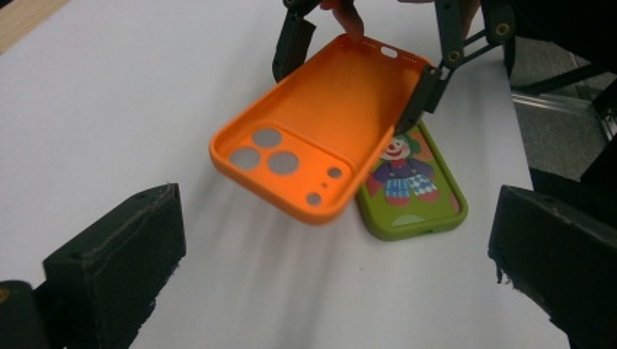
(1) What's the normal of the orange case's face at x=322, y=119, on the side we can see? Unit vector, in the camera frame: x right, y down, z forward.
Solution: (0.08, -0.60, -0.80)
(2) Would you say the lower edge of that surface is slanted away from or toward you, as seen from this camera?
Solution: toward
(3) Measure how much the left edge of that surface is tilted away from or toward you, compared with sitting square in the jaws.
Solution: toward by 4°
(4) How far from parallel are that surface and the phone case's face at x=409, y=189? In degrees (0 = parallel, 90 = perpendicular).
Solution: 3°
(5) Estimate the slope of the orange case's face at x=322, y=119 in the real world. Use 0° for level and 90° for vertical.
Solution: 3°
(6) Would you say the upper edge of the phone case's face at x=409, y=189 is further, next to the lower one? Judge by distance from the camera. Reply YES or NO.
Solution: YES
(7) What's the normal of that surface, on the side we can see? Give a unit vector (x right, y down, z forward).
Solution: (0.05, -0.56, -0.83)
